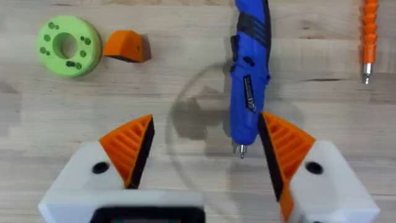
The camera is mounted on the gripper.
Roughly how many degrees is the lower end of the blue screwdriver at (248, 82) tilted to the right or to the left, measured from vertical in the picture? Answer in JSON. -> {"direction": "left", "degrees": 6}
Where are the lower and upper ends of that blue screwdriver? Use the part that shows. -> (239, 158) and (257, 0)
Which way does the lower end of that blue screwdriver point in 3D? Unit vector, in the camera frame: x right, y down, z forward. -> [-0.10, 0.99, 0.07]
